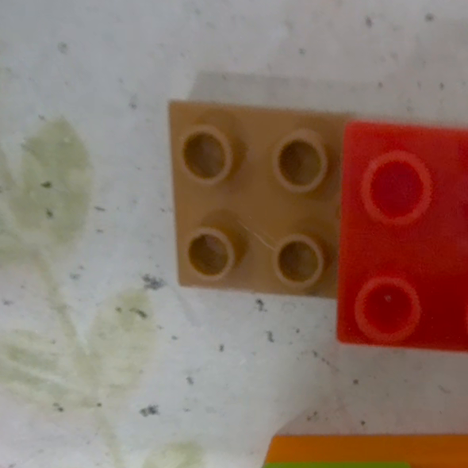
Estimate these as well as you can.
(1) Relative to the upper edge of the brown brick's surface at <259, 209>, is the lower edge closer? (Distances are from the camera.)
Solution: No
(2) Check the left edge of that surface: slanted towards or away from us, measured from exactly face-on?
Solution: Away
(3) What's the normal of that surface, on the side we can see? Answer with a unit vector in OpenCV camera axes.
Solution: [-0.30, 0.18, -0.94]
